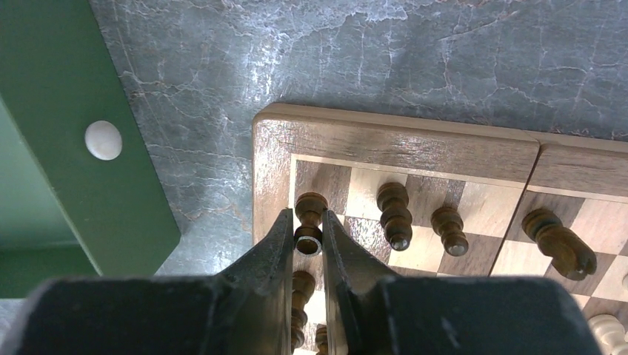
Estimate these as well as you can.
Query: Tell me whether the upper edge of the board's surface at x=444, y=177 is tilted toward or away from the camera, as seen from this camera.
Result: toward the camera
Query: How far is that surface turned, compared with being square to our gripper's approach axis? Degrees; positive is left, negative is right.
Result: 10
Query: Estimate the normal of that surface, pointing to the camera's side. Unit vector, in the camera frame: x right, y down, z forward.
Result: (-0.15, 0.42, -0.89)
